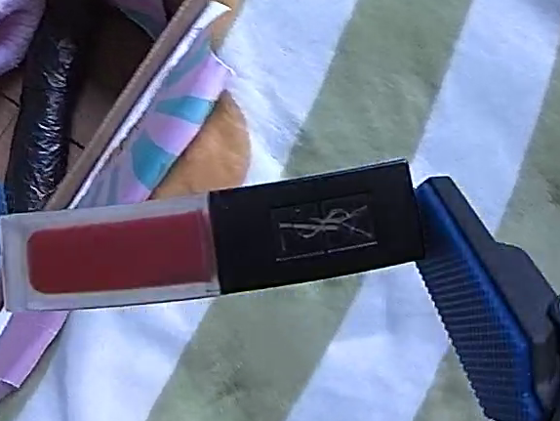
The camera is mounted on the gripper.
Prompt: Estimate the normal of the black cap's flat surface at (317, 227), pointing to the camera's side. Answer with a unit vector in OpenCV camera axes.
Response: x=0.00, y=-0.08, z=-1.00

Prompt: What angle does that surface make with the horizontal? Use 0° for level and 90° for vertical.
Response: 5 degrees

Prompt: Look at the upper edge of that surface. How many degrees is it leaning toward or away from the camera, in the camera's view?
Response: away by 3 degrees

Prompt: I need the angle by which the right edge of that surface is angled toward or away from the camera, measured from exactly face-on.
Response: away by 4 degrees

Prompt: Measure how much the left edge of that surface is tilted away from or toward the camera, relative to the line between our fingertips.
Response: away by 7 degrees

